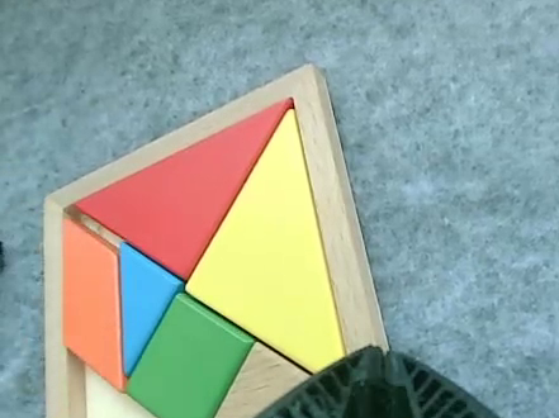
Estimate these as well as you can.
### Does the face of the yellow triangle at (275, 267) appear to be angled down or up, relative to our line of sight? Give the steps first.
Normal (right, down, forward): [-0.53, -0.34, -0.77]
Result: up

